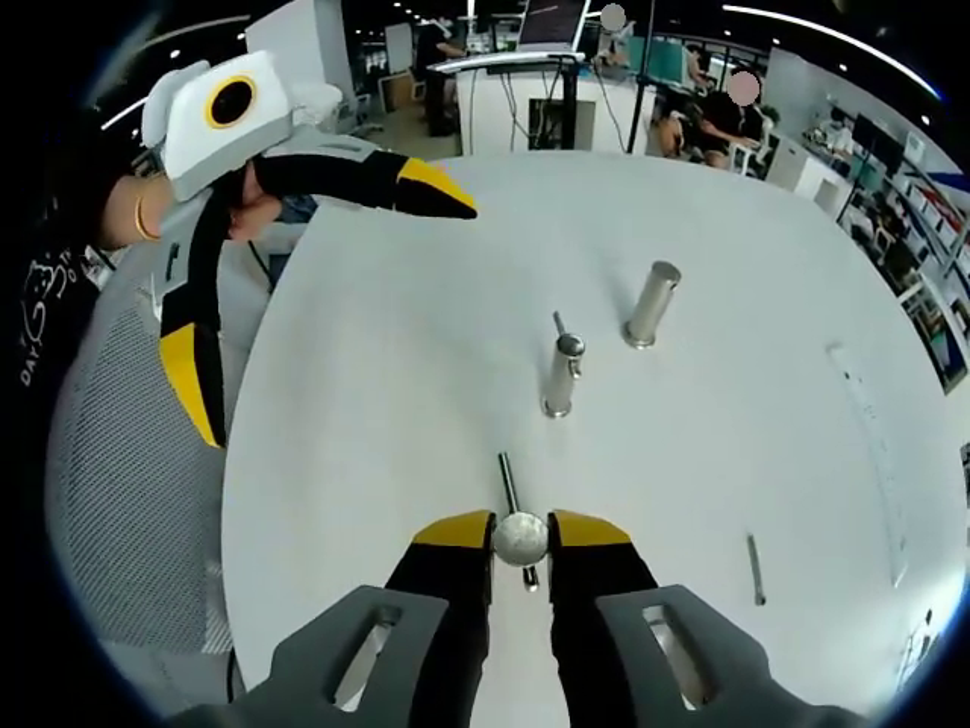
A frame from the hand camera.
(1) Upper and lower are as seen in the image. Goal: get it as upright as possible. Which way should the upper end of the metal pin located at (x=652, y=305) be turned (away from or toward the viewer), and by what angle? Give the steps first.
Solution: Ends: upper (x=669, y=263); lower (x=633, y=346)
Axis, lower to upper (right, down, forward): [-0.06, -0.57, -0.82]
Up: [-0.08, -0.55, -0.83]
Result: Turn it 2° toward the viewer.
